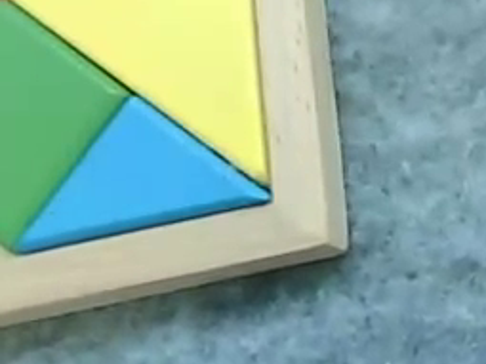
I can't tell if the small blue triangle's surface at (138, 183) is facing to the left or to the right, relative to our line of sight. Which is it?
Left.
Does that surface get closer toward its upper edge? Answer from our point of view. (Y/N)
N
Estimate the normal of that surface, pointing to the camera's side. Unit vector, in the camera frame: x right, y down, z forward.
[-0.52, -0.23, -0.82]
